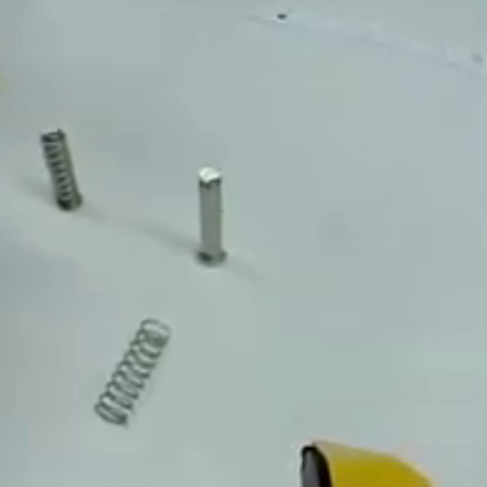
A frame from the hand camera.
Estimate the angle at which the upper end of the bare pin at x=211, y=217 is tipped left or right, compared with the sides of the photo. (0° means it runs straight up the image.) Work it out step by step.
Ends: upper x=208, y=168; lower x=212, y=266
Result: left by 2 degrees
